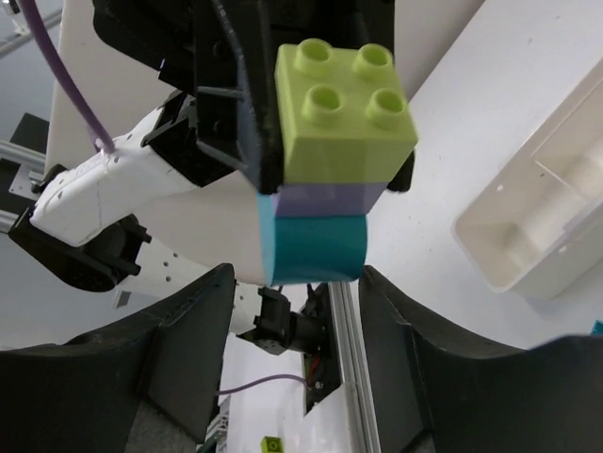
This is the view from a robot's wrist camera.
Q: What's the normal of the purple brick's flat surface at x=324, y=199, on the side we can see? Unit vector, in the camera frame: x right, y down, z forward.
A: x=0.11, y=0.88, z=-0.47
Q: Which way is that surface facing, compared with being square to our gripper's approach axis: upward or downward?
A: Down
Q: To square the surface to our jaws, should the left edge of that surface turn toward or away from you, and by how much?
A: Turn it away from me by 7 deg
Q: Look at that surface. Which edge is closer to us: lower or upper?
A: Upper
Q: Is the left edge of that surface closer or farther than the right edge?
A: Closer
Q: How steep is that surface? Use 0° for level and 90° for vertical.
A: 77 deg
